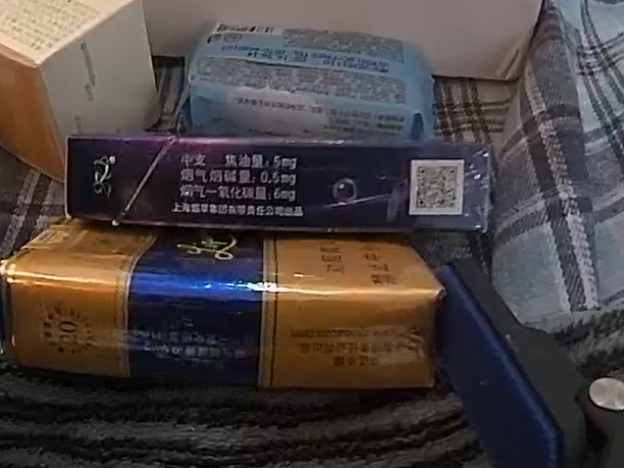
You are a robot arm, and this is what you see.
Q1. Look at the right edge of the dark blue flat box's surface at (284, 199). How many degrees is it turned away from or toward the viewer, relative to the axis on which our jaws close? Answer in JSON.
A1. {"direction": "toward", "degrees": 8}

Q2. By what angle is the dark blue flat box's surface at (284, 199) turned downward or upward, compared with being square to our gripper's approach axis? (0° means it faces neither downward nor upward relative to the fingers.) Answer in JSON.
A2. {"direction": "up", "degrees": 27}

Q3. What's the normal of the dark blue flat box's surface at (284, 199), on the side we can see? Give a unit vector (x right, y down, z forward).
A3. (0.03, 0.02, -1.00)

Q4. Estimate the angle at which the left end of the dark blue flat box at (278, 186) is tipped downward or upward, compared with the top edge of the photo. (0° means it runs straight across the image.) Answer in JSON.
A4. {"direction": "up", "degrees": 1}

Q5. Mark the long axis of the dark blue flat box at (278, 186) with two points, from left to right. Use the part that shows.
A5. (64, 177) and (491, 187)

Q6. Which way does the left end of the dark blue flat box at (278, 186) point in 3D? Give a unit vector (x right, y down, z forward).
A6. (-1.00, -0.03, -0.03)

